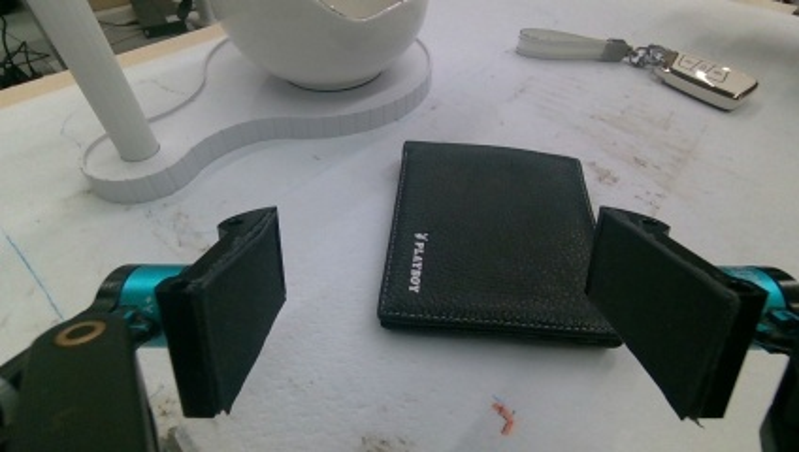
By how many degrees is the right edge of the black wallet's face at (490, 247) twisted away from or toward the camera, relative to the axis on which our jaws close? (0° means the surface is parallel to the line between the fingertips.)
Away by 1 degree.

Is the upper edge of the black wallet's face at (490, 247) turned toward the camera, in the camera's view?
Nope.

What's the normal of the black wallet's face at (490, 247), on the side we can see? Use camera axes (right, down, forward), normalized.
x=0.02, y=-0.67, z=-0.74

